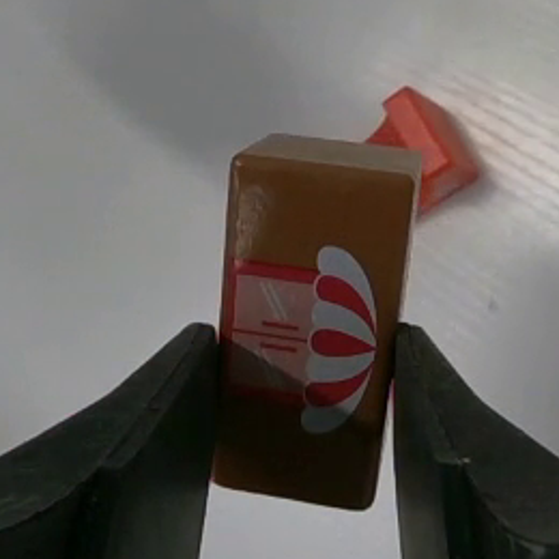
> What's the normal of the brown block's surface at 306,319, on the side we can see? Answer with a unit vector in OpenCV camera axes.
(-0.19, 0.26, -0.95)
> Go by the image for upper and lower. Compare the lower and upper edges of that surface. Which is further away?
the lower edge
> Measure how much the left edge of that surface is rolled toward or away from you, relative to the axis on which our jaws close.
7° away from me
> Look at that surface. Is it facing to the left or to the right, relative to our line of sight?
to the left
